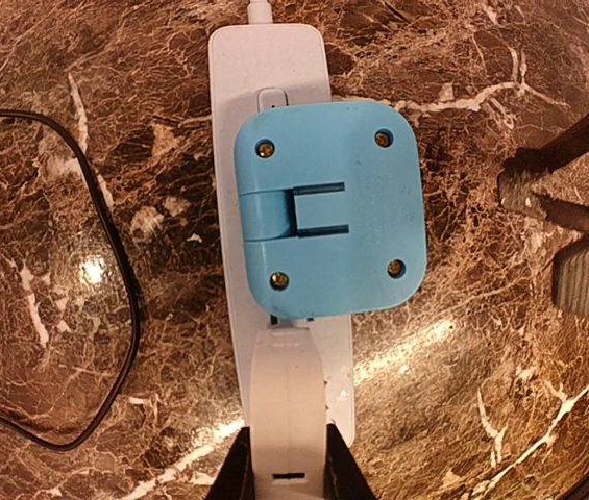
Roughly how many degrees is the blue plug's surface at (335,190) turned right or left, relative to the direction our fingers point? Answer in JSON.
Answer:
{"direction": "left", "degrees": 2}
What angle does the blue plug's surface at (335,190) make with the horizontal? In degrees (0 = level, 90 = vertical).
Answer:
9°.
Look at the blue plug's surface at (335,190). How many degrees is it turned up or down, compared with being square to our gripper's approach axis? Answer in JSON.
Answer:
{"direction": "up", "degrees": 18}
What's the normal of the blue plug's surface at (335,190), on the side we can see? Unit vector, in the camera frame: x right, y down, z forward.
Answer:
x=0.00, y=0.11, z=-0.99
